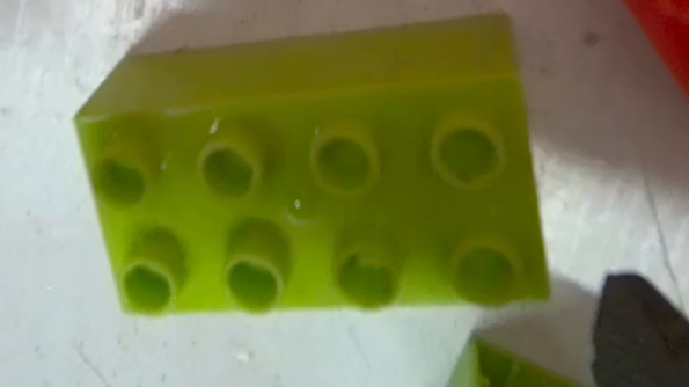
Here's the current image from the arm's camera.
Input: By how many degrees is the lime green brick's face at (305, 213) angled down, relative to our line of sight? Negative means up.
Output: 35
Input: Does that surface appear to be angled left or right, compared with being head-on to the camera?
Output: Left.
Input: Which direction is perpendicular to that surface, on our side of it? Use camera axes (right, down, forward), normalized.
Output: (-0.14, 0.55, -0.83)
